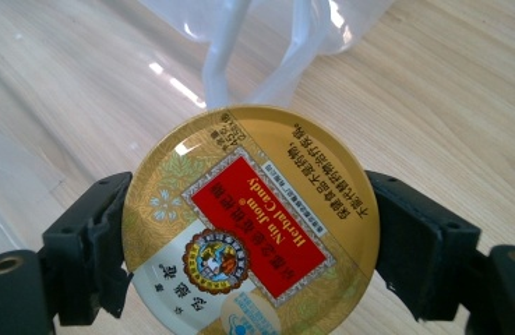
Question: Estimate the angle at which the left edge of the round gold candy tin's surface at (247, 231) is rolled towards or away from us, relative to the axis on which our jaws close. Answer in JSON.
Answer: {"direction": "away", "degrees": 1}

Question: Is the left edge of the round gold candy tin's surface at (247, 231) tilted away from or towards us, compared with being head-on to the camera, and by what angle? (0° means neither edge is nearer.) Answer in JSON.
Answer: {"direction": "towards", "degrees": 5}

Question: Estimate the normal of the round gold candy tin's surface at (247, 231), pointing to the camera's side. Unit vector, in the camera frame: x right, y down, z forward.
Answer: [0.12, -0.01, -0.99]

